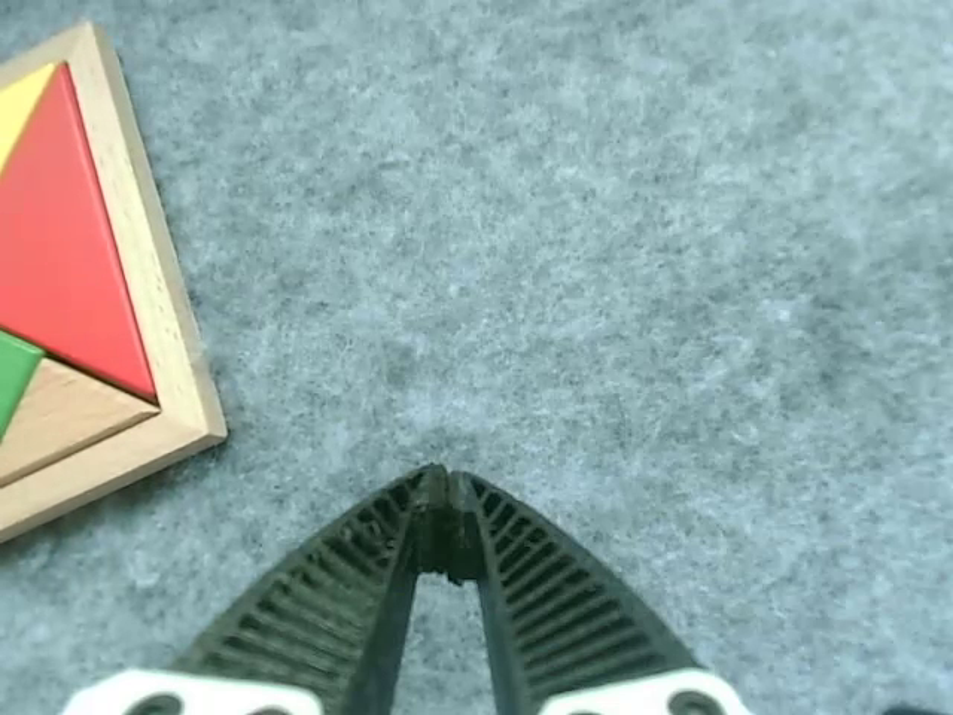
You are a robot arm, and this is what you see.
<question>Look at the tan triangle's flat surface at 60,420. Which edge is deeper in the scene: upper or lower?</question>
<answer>upper</answer>
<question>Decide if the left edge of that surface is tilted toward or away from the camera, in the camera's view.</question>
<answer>away</answer>
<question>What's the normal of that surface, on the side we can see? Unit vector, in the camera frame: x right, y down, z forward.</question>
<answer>[-0.15, -0.21, -0.97]</answer>
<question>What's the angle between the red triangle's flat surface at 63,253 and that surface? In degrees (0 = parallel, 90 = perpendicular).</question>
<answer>2 deg</answer>
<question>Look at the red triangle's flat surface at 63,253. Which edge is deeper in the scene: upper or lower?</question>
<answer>upper</answer>
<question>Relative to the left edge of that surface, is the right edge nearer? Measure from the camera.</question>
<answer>yes</answer>
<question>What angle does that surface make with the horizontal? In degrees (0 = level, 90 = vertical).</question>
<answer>2 deg</answer>
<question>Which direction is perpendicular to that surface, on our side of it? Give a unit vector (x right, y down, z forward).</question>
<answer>[-0.18, -0.20, -0.96]</answer>
